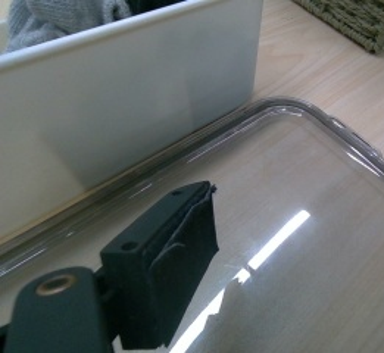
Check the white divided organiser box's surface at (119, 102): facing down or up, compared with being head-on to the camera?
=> Down.
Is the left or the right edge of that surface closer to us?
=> Left.
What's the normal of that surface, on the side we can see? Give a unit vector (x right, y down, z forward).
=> x=0.59, y=0.67, z=-0.45
